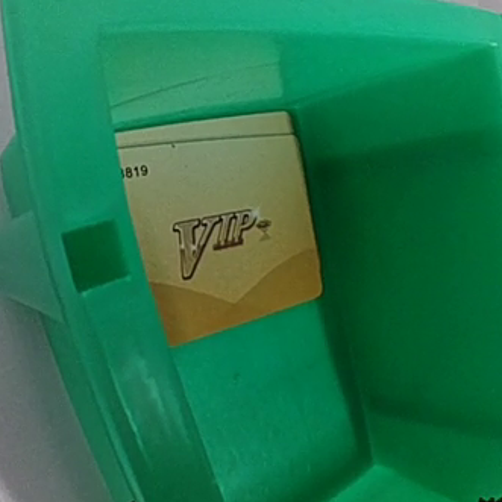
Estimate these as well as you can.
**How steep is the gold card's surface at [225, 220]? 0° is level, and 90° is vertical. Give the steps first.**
Normal (right, down, forward): x=0.60, y=0.01, z=-0.80
Up: x=0.57, y=-0.02, z=-0.82
Result: 3°

